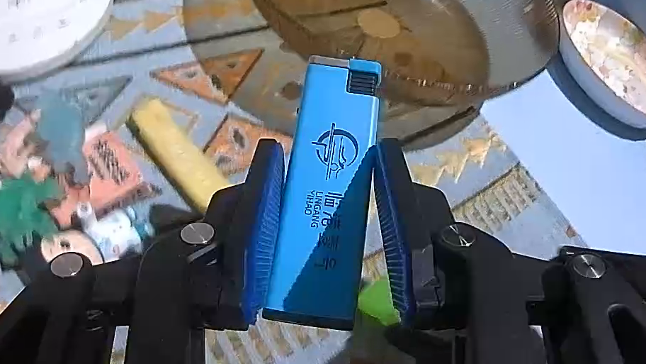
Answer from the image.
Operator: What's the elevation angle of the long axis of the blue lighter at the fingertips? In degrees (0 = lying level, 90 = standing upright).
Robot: 14 degrees
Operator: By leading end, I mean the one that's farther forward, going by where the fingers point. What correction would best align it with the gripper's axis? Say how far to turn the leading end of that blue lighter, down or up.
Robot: turn it down by 41 degrees
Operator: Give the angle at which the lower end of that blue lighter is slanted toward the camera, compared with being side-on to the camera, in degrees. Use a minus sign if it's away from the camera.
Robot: 15
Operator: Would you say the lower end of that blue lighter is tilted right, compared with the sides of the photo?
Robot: no
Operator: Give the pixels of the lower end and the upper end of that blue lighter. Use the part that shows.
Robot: <302, 324> and <350, 58>
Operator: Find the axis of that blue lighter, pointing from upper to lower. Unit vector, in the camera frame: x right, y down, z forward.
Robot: [-0.17, 0.95, -0.26]
